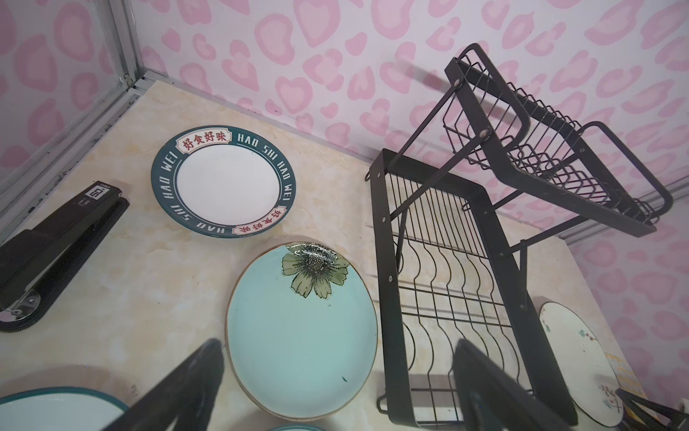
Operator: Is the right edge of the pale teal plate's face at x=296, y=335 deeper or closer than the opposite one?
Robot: Deeper
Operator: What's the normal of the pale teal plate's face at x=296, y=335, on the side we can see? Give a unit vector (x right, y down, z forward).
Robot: x=0.37, y=-0.47, z=-0.80
